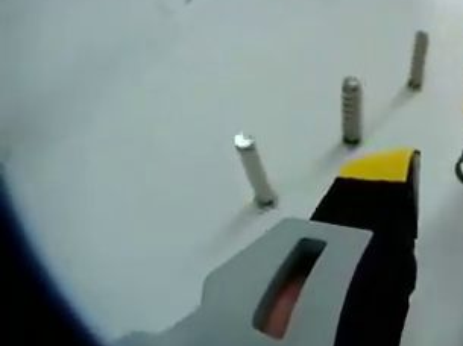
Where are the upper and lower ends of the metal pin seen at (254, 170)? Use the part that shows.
(242, 133) and (269, 206)

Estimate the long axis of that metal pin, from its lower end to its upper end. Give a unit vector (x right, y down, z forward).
x=-0.24, y=-0.62, z=-0.75

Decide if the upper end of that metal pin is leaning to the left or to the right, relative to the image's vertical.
To the left.

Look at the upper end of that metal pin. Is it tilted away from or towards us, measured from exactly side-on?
Towards us.

